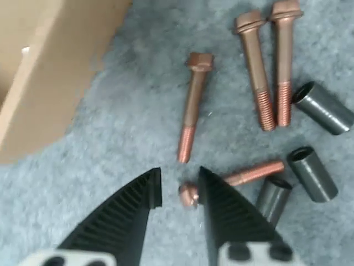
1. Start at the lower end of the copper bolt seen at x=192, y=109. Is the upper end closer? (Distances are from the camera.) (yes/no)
Yes
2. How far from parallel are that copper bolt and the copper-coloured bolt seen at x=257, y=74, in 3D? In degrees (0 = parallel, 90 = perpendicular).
26°
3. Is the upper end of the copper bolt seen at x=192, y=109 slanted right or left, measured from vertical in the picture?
Right
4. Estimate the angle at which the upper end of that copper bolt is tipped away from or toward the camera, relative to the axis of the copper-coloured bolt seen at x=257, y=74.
Toward by 1°
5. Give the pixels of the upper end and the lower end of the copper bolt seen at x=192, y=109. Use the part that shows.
x=202, y=52 and x=182, y=162
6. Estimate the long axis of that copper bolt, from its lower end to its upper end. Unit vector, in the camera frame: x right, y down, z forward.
(0.16, -0.94, -0.31)
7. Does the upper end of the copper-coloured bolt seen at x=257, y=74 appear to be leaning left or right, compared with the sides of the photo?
Left
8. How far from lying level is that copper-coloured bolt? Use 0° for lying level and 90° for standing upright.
5°
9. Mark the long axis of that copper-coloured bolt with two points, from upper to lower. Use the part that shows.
x=244, y=13 and x=269, y=130
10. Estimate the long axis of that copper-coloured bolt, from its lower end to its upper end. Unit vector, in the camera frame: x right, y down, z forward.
(-0.29, -0.92, -0.26)
